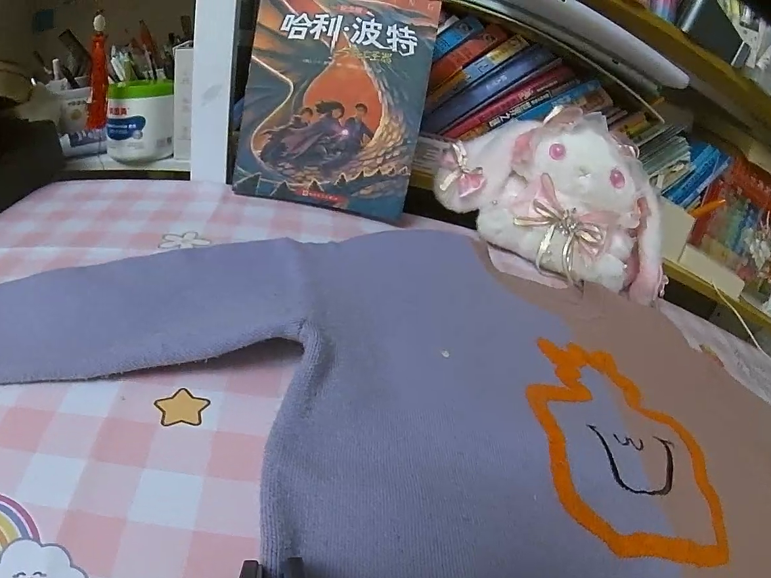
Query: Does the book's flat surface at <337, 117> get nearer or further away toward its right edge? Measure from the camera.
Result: Nearer.
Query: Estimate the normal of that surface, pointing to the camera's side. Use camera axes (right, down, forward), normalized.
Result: [-0.08, 0.24, -0.97]
